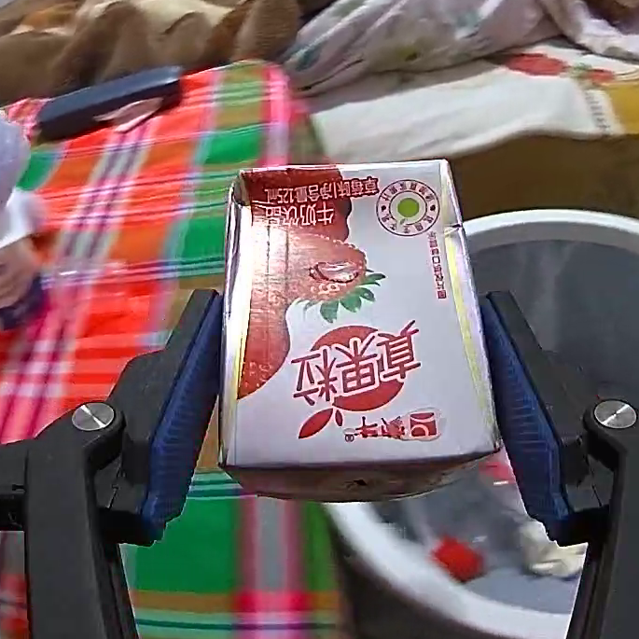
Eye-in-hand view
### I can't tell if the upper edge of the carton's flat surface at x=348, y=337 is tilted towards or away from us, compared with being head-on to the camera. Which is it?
Away from us.

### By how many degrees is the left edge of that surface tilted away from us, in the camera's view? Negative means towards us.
4

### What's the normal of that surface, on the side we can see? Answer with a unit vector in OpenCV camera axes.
x=-0.10, y=-0.48, z=-0.87

